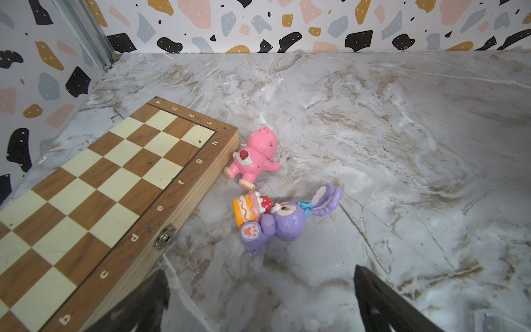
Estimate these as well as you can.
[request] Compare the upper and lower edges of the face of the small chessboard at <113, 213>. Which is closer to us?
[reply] The lower edge.
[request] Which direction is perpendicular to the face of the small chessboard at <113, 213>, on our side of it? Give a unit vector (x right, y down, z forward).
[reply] (0.03, -0.60, -0.80)
